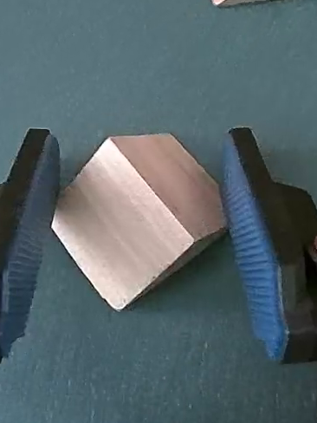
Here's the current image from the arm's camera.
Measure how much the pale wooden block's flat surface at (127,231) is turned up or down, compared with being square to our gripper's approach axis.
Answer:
Up by 27 deg
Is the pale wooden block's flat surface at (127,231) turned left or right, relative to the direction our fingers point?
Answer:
Left
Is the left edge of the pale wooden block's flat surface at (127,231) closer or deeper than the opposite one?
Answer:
Deeper
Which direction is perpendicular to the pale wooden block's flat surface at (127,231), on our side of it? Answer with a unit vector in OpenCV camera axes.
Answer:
x=-0.46, y=0.16, z=-0.87
